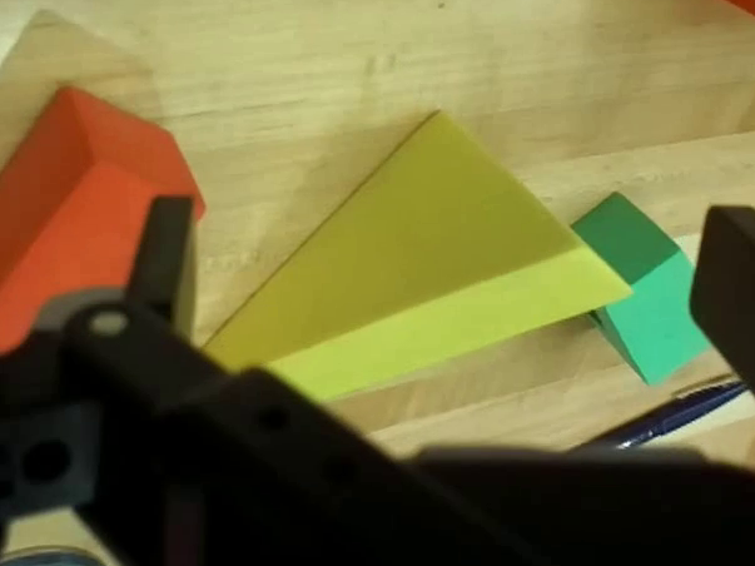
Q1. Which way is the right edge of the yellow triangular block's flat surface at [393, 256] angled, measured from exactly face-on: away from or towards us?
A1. towards

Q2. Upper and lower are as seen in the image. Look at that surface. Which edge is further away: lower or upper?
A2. upper

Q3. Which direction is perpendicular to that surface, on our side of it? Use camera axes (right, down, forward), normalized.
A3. (-0.57, -0.34, -0.75)

